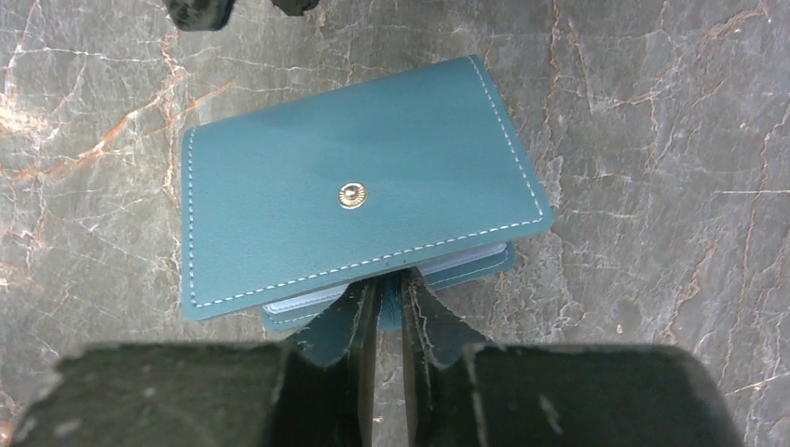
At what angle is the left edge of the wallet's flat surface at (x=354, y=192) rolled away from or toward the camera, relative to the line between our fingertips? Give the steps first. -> Normal (right, down, forward): (-0.11, -0.44, -0.89)
Line between the fingertips: (1.00, 0.00, 0.00)
Result: 7° away
